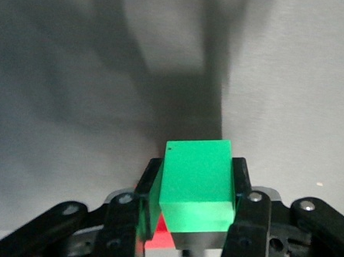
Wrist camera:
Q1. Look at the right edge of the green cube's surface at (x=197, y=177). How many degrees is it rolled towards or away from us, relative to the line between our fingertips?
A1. towards us by 1°

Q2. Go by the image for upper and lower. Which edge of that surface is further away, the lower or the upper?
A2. the upper edge

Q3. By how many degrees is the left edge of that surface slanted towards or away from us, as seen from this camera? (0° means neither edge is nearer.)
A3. away from us by 6°

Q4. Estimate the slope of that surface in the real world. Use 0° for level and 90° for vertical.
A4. 89°

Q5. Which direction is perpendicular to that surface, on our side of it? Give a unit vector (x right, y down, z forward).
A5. (-0.14, -0.66, -0.74)

